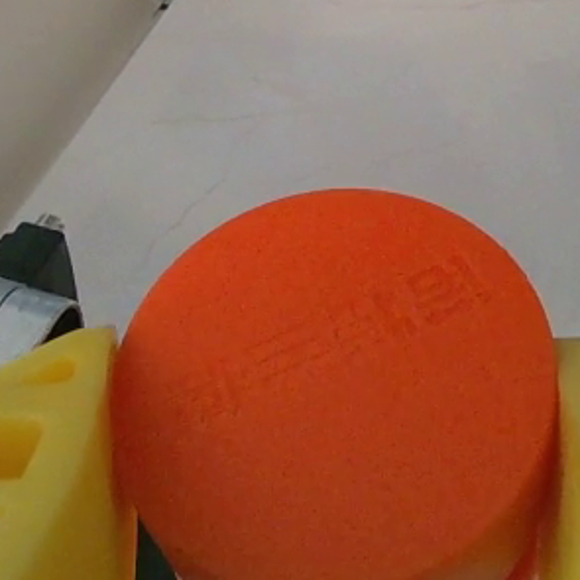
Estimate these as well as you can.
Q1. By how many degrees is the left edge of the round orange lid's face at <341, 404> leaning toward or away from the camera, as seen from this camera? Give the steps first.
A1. Normal (right, down, forward): (-0.12, -0.51, -0.85)
Result: 4° away.

